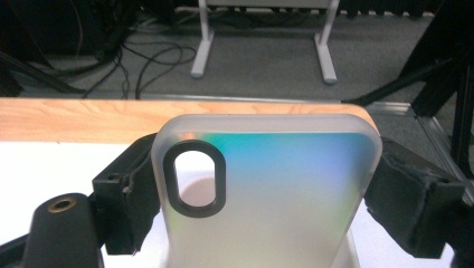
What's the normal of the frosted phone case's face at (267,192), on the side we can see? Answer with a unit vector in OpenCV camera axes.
[0.05, 0.45, -0.89]
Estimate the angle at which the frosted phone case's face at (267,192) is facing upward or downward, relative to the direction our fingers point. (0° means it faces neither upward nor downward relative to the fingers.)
Down by 9 degrees
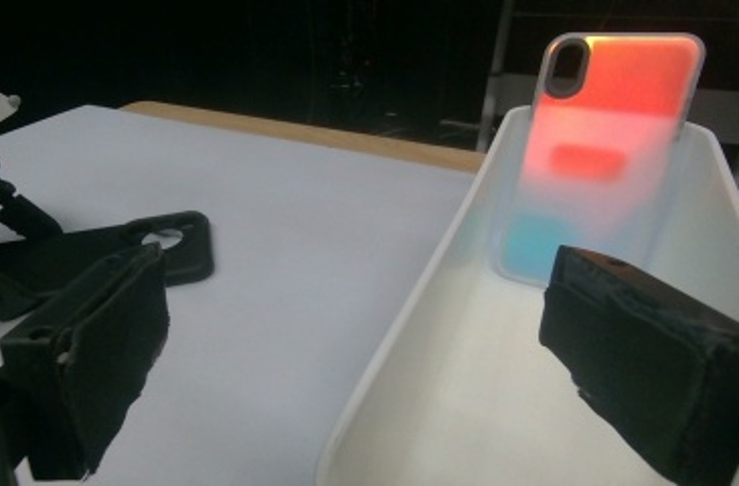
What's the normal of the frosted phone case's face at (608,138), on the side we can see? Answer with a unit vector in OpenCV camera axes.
[-0.24, 0.29, -0.93]
